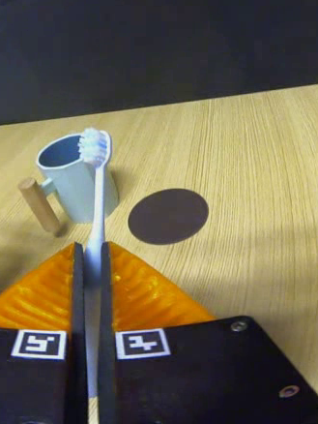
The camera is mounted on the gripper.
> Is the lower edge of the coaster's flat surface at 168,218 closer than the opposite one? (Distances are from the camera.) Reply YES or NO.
YES
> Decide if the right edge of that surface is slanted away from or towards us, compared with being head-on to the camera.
Towards
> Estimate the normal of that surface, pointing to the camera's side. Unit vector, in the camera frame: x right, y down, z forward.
x=-0.17, y=-0.66, z=-0.73
